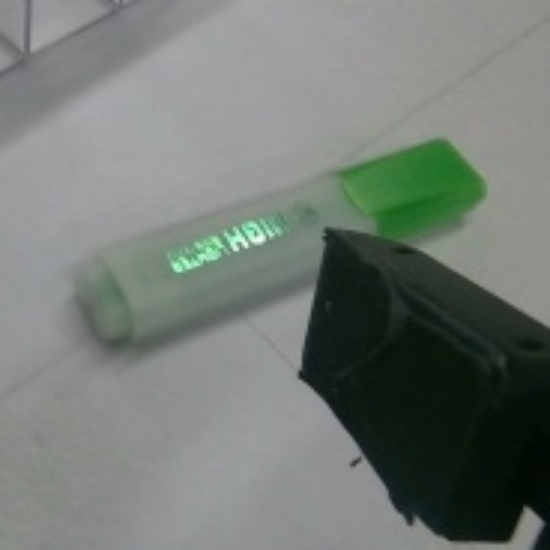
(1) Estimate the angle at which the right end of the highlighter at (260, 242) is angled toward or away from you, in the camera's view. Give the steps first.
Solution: Ends: right (475, 157); left (83, 312)
Axis, left to right (right, down, forward): x=0.78, y=-0.33, z=0.52
Result: Away from me by 34 degrees
